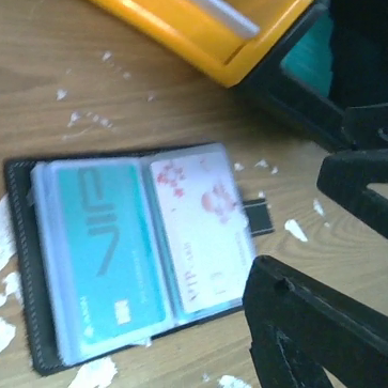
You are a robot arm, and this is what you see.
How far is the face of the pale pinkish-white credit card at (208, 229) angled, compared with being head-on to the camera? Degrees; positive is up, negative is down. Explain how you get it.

Normal (right, down, forward): [0.58, -0.13, -0.80]
Result: 5

